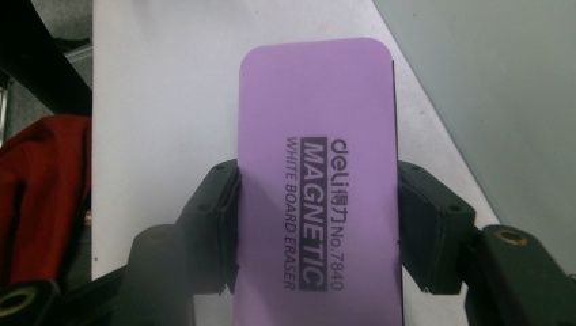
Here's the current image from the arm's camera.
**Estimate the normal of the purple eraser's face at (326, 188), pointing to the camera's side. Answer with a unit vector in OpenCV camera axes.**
[-0.15, -0.15, -0.98]

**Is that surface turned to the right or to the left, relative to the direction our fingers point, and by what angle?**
10 degrees to the left

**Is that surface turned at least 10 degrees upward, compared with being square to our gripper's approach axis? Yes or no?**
yes

